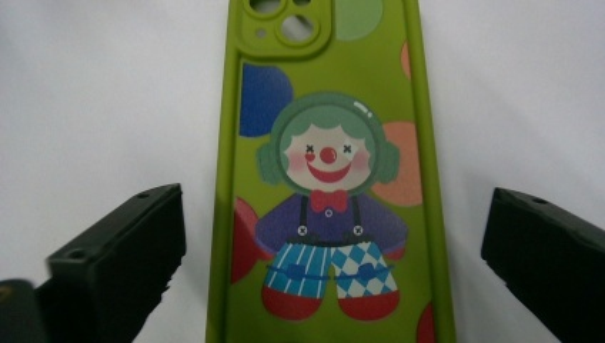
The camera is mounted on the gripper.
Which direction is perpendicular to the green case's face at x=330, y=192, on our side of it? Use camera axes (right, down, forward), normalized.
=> x=-0.05, y=-0.25, z=-0.97
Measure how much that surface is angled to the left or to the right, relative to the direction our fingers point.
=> Left by 4 degrees.
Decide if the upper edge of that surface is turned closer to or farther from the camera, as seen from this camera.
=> Farther.
